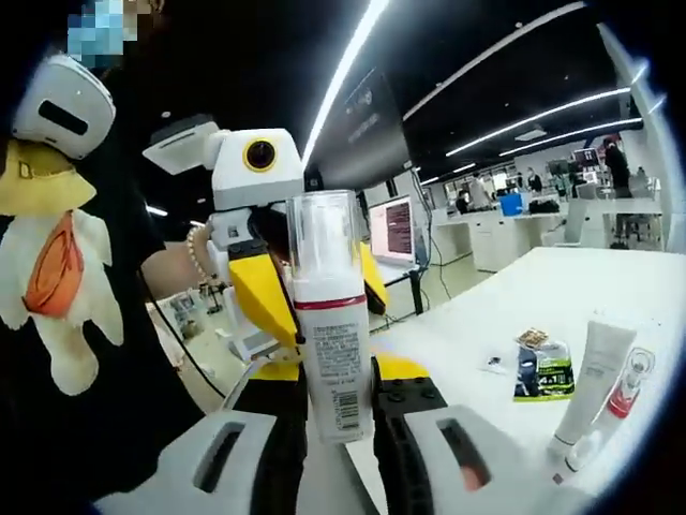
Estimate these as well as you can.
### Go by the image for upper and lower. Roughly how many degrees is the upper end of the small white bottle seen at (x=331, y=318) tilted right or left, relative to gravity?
Right by 11°.

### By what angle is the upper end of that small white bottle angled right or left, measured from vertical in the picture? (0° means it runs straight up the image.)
Left by 6°.

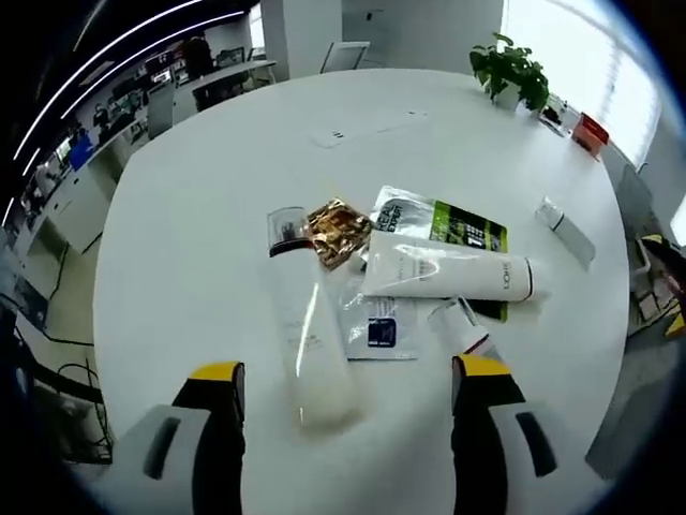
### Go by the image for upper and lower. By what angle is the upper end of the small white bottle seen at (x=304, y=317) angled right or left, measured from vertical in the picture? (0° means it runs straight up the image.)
Left by 14°.

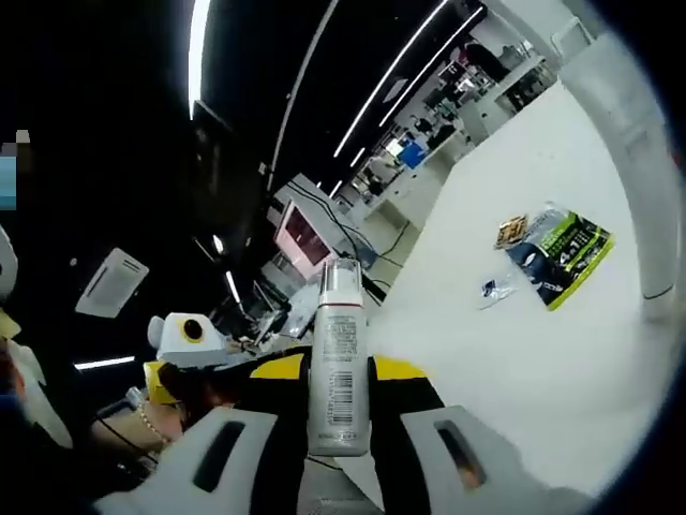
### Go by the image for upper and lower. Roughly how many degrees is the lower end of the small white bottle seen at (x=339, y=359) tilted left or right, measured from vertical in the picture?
Left by 2°.

